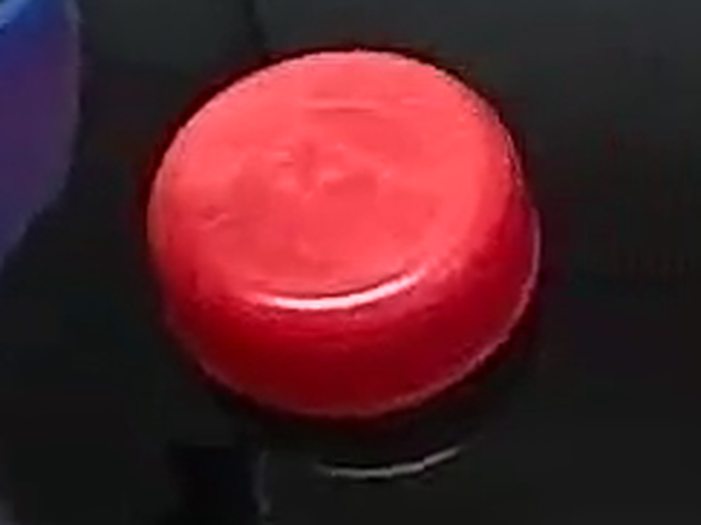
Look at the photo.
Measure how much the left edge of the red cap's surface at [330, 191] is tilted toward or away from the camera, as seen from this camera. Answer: 14° away
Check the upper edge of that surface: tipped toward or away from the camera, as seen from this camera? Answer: Away
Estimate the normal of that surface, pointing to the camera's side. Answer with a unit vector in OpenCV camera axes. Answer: [-0.19, -0.52, -0.83]
